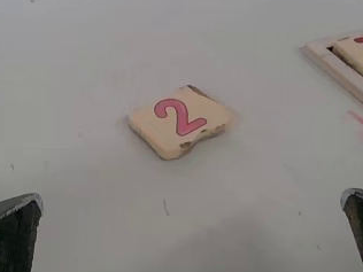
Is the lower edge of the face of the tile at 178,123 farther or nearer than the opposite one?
nearer
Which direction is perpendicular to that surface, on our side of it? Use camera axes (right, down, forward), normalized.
(0.09, -0.72, -0.69)
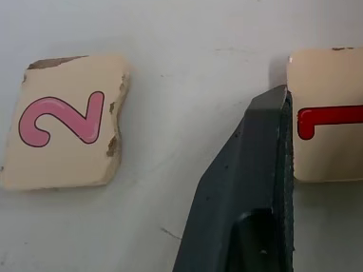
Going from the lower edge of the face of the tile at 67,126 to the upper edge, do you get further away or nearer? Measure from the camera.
further away
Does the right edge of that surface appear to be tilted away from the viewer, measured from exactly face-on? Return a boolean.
false
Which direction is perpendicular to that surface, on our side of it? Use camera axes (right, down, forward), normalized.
(-0.27, -0.24, -0.93)
